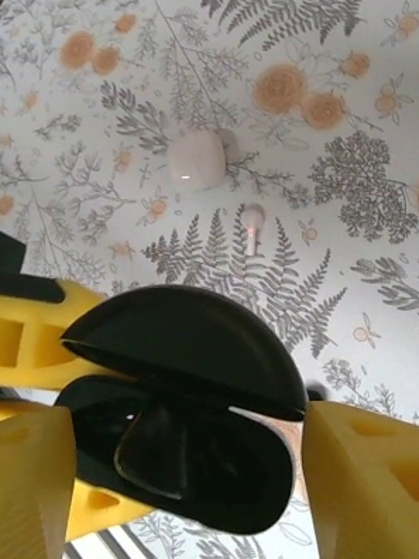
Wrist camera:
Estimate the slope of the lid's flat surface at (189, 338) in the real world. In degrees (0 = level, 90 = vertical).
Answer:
25 degrees
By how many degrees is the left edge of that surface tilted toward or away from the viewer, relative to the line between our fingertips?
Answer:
away by 7 degrees
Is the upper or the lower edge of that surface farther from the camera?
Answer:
upper
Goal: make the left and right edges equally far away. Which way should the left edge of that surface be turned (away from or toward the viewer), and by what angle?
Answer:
turn it toward the viewer by 7 degrees
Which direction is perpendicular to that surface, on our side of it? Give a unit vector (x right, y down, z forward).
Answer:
(-0.09, -0.44, -0.89)
